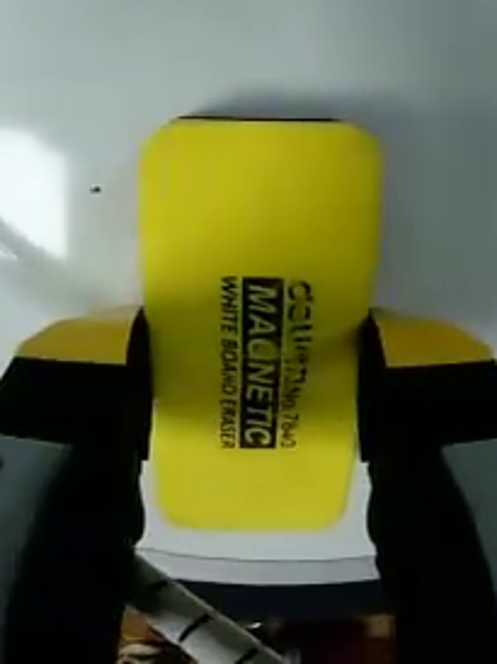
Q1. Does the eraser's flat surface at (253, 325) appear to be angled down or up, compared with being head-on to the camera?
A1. down

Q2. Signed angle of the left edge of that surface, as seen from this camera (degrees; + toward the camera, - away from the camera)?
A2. 2

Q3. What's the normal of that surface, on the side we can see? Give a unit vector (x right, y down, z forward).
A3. [0.03, 0.38, -0.92]

